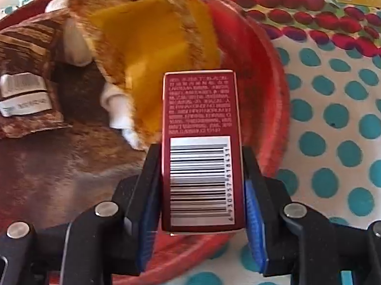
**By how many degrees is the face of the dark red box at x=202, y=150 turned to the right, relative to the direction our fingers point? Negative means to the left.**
1

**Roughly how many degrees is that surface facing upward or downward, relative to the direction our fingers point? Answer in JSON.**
{"direction": "up", "degrees": 44}

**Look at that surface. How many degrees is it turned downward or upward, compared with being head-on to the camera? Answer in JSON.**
{"direction": "up", "degrees": 14}

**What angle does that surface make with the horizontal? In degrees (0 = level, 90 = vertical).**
14 deg

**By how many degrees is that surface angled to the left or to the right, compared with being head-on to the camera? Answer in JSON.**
{"direction": "right", "degrees": 2}

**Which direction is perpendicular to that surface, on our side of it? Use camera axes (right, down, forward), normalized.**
[0.00, -0.27, -0.96]

